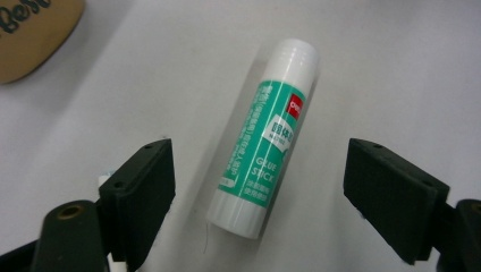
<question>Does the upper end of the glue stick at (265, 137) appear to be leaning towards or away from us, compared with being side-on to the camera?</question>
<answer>away</answer>
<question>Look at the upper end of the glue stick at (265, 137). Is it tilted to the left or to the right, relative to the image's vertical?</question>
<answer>right</answer>
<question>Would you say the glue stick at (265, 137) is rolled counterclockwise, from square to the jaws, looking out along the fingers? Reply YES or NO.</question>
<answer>NO</answer>
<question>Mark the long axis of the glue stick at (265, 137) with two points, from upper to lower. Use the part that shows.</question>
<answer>(302, 41) and (229, 231)</answer>
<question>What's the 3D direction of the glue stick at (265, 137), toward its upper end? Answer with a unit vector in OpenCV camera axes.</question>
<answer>[0.37, -0.90, 0.23]</answer>
